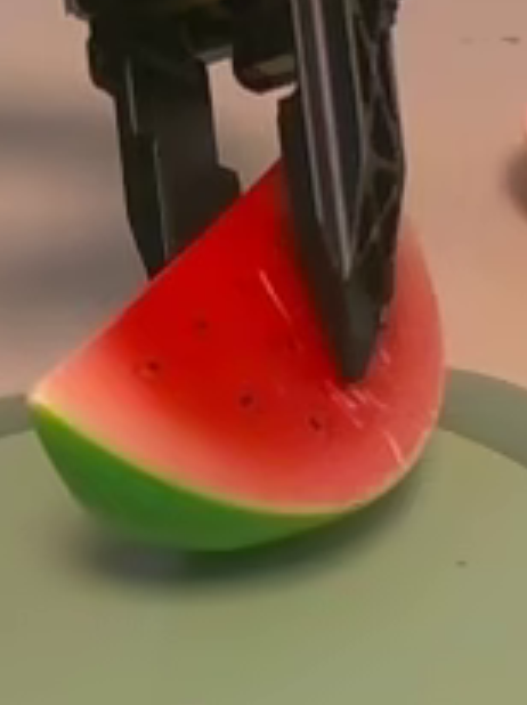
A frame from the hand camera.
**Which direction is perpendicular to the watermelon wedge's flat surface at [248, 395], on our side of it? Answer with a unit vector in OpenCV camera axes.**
(0.64, -0.30, -0.71)

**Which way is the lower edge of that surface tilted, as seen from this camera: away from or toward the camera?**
toward

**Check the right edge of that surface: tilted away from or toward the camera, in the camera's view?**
away

